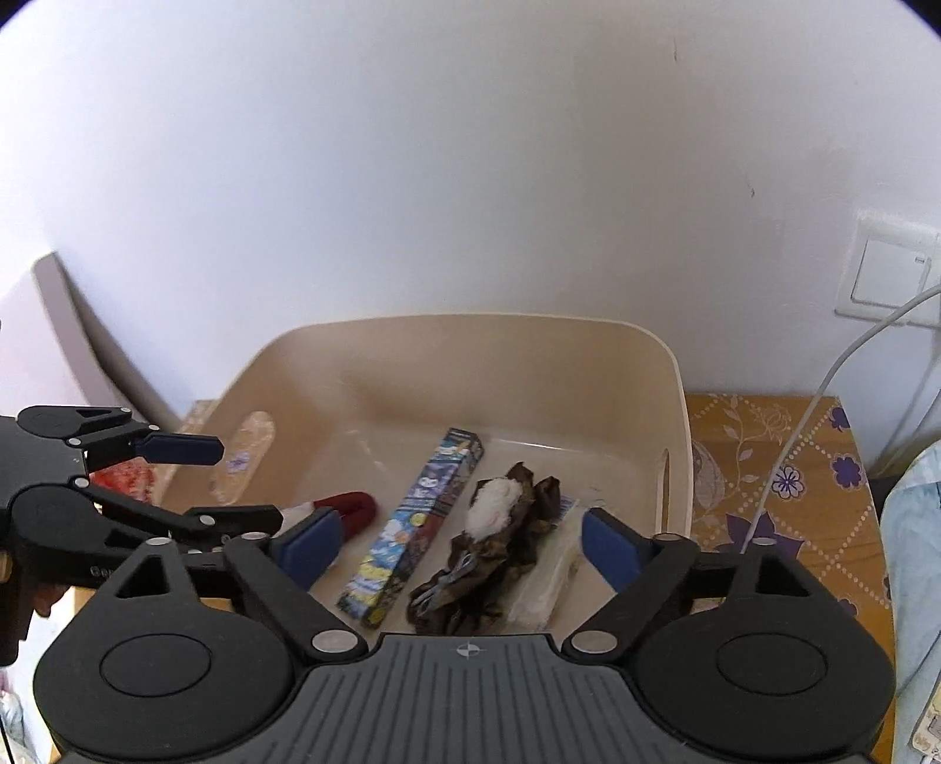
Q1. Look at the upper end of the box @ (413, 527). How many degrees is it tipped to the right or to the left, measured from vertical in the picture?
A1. to the right by 32 deg

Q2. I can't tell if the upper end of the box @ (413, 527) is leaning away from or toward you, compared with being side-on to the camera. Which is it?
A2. away from me

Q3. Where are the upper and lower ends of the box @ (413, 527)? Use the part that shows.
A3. (472, 432) and (355, 620)

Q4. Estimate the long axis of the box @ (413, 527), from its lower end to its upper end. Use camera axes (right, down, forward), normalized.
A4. x=0.47, y=-0.69, z=0.55

